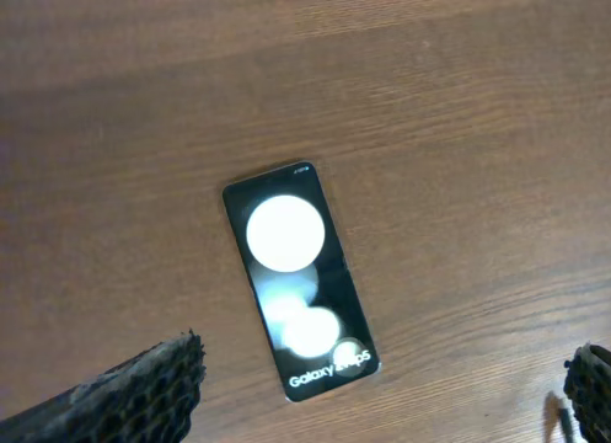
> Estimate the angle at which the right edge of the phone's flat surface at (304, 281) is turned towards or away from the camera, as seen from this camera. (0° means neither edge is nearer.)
7° towards
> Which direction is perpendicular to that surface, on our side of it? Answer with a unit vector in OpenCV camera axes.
x=-0.11, y=-0.12, z=-0.99
